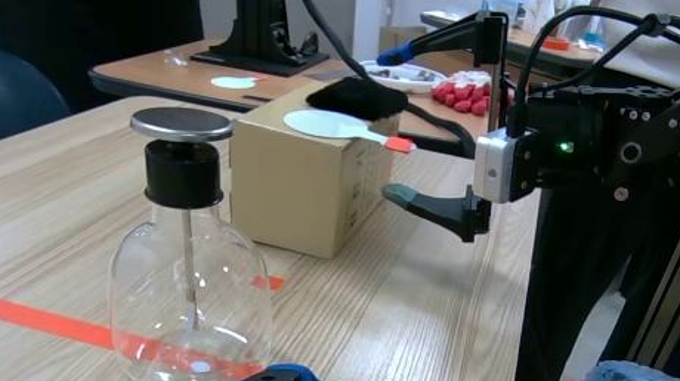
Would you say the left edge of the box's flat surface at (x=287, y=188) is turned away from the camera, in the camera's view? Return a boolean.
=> true
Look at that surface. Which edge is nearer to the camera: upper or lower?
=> the upper edge
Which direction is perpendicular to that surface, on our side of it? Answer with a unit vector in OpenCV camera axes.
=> x=-0.33, y=0.32, z=-0.89
